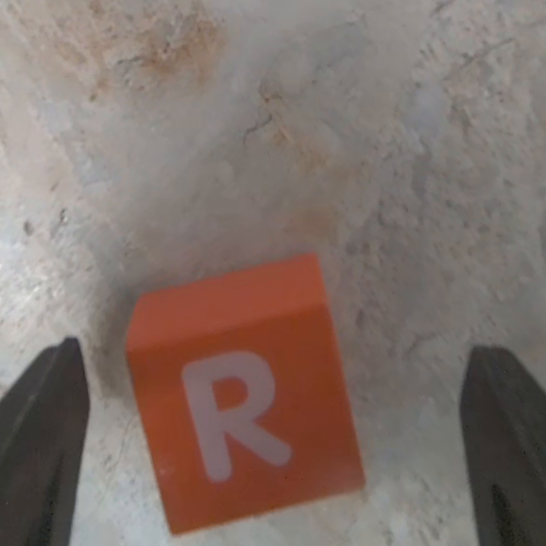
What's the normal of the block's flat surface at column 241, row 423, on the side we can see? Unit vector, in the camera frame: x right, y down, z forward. (0.04, 0.44, -0.90)
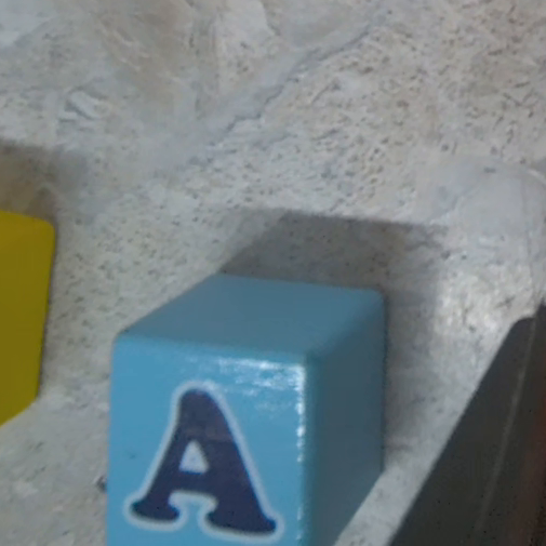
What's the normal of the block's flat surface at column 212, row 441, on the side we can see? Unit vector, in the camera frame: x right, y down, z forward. (-0.56, 0.36, -0.75)
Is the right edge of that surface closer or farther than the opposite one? closer
